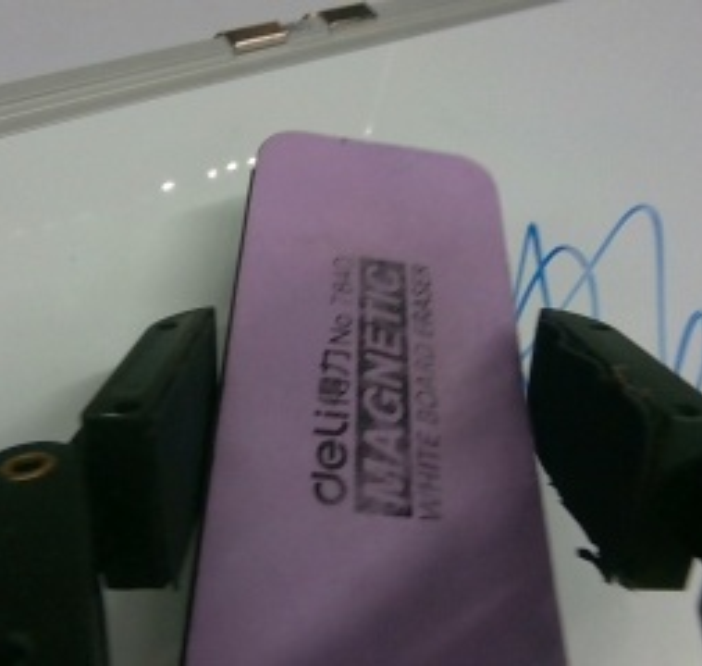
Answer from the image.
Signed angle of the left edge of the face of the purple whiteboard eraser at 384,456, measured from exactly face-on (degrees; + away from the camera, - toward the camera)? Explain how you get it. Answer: Normal (right, down, forward): x=0.15, y=-0.49, z=-0.86
Result: -12
